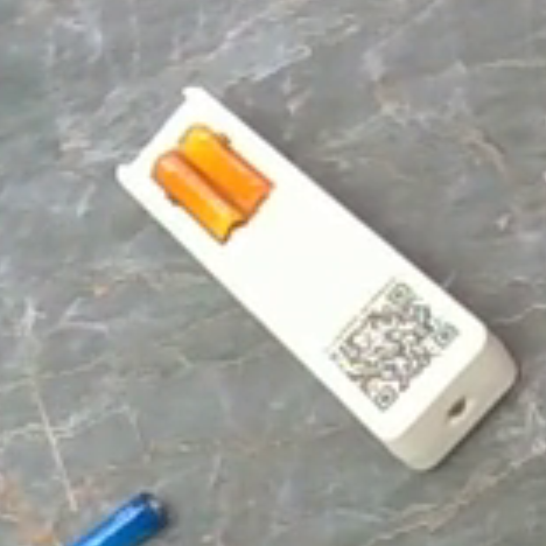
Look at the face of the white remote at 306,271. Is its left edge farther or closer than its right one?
farther
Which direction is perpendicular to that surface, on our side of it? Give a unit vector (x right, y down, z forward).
(-0.55, -0.52, -0.65)
